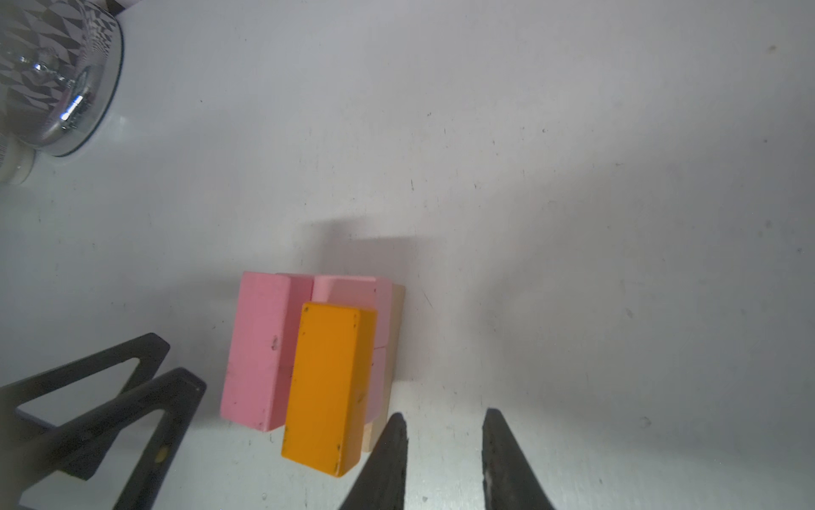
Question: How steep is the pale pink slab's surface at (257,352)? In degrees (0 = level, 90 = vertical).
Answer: 1 degree

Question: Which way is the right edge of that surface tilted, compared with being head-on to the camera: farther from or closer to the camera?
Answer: closer

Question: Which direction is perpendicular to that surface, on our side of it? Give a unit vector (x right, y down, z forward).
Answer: x=-0.34, y=-0.17, z=-0.93

